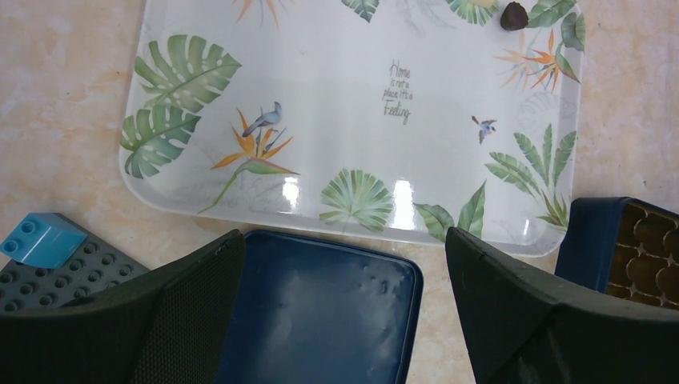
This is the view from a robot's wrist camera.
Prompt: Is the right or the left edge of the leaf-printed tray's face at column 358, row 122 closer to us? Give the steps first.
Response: Normal (right, down, forward): (0.22, -0.04, -0.97)
Result: the left edge

